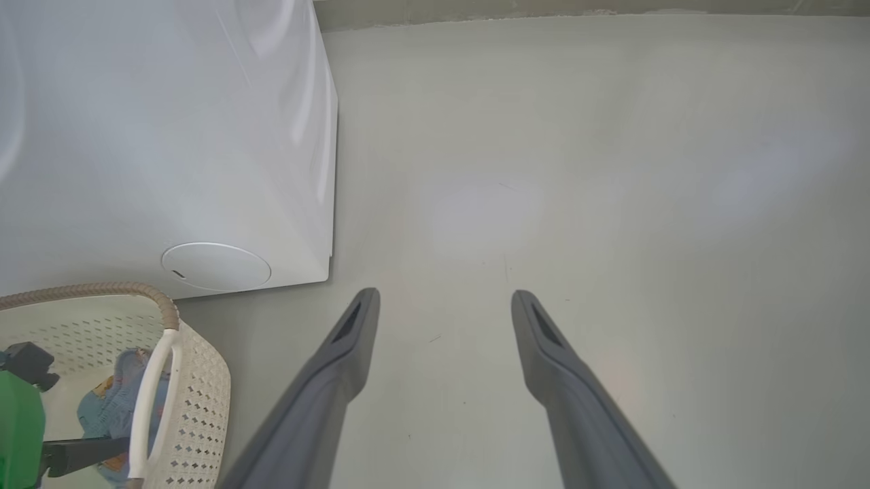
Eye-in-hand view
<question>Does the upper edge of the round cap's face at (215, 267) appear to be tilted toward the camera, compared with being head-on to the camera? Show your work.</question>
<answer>Normal (right, down, forward): [0.14, 0.81, -0.57]
Result: Yes</answer>
